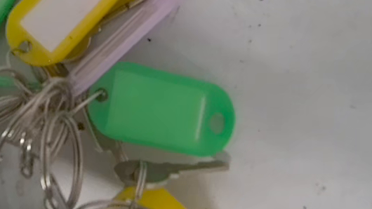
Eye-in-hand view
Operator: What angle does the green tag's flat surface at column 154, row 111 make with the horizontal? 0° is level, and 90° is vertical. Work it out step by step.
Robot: Normal (right, down, forward): x=-0.02, y=0.05, z=-1.00
Up: x=-0.12, y=0.17, z=-0.98
Result: 9°
